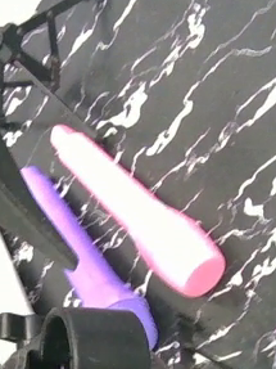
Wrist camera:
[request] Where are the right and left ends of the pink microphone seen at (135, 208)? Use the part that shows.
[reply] (213, 287) and (54, 127)
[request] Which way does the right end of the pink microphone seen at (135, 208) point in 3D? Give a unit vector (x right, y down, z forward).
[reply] [0.50, 0.46, -0.73]
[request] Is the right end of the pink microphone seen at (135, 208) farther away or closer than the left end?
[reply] closer
